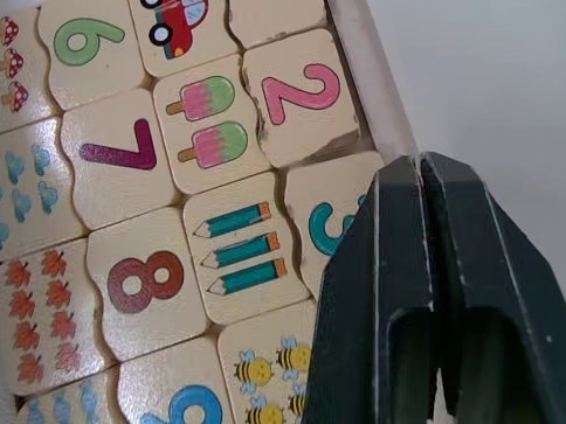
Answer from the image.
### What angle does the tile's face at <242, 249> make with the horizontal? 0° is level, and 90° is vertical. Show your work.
Normal (right, down, forward): x=-0.22, y=0.02, z=-0.97
Up: x=-0.22, y=-0.01, z=-0.98
Result: 2°.

